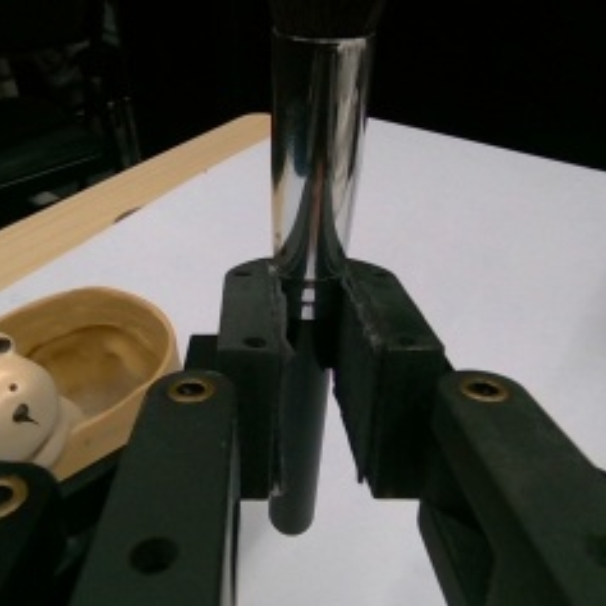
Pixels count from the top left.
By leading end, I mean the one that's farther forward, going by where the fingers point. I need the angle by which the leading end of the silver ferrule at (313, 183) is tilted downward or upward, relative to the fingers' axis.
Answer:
down by 68 degrees
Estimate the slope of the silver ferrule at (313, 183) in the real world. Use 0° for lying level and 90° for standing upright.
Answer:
88 degrees
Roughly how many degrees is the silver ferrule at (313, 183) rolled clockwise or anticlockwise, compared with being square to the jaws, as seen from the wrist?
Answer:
clockwise by 1 degree
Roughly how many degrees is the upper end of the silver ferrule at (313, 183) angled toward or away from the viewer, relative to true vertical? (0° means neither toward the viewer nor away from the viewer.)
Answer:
0 degrees
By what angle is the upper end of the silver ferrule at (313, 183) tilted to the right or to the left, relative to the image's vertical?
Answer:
right by 4 degrees
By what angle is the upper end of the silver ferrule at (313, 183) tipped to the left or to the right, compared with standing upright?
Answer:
right by 2 degrees
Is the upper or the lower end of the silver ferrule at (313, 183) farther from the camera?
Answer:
lower
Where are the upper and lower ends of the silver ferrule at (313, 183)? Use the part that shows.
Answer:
(325, 35) and (303, 317)
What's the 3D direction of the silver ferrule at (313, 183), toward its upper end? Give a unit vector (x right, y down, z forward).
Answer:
x=0.06, y=-0.78, z=-0.62
